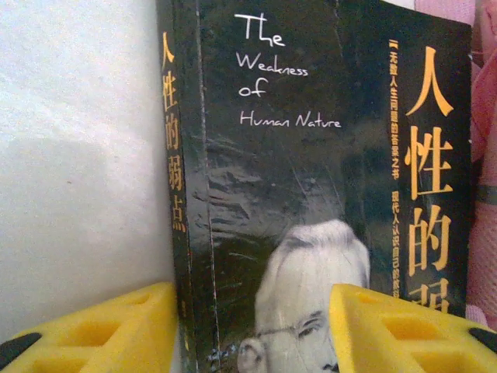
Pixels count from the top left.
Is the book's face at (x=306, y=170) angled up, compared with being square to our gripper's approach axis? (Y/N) Y
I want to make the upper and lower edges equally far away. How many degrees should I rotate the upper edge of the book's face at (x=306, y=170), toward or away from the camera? 0 degrees
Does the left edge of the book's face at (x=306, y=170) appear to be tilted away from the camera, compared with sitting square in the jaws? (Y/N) N
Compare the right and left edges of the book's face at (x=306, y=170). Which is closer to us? left
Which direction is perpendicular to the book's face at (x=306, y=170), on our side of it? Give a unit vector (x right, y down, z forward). x=0.51, y=0.04, z=-0.86
